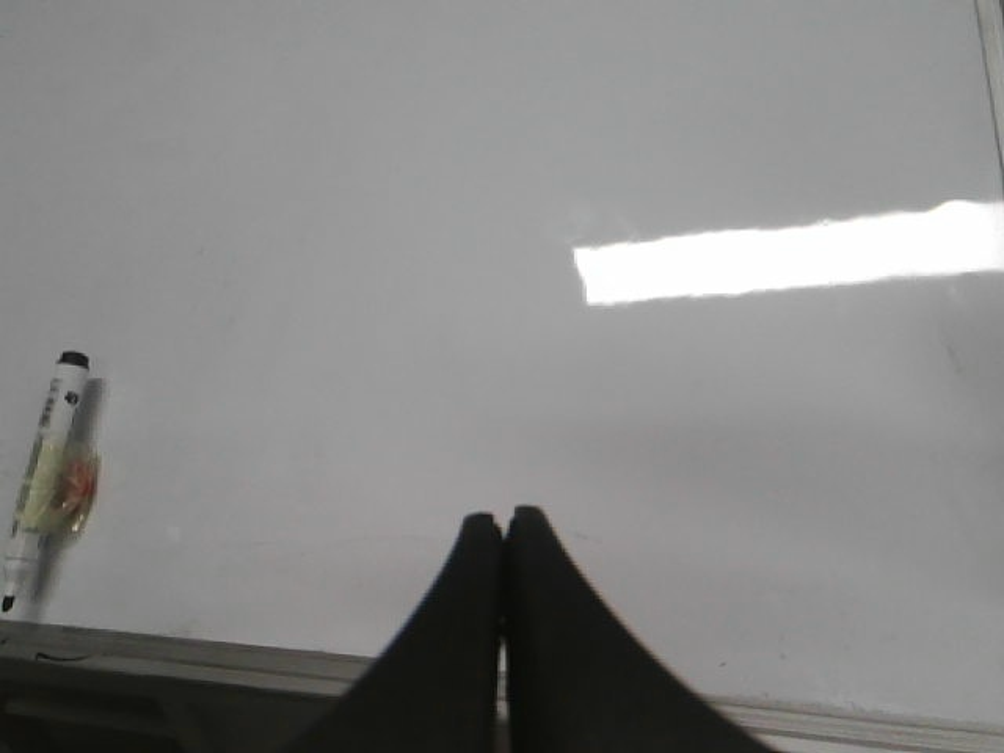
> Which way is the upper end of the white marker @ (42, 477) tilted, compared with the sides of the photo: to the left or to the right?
to the right
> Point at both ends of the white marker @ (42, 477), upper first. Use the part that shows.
(75, 351) and (8, 611)
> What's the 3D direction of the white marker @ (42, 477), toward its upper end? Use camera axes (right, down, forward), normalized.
x=0.10, y=-0.96, z=0.25
